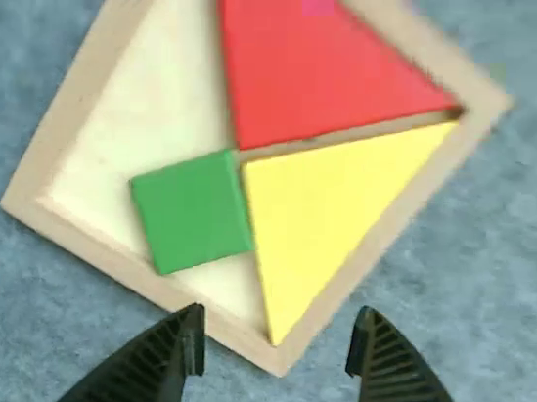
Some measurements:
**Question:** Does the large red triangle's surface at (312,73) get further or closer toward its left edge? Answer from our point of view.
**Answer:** Closer

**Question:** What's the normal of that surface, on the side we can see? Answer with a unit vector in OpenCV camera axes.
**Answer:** (0.08, 0.23, -0.97)

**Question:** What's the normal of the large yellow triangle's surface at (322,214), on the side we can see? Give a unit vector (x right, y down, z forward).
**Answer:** (0.08, 0.23, -0.97)

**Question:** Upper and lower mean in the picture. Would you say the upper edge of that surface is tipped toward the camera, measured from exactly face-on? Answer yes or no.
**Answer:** Yes

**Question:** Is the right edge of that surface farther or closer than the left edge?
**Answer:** Farther

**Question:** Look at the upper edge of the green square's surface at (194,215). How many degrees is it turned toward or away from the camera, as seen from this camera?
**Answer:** 16° toward

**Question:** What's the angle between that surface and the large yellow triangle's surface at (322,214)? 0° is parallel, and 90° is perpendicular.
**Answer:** 1°

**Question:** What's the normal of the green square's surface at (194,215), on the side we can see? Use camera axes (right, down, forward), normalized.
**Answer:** (0.06, 0.24, -0.97)

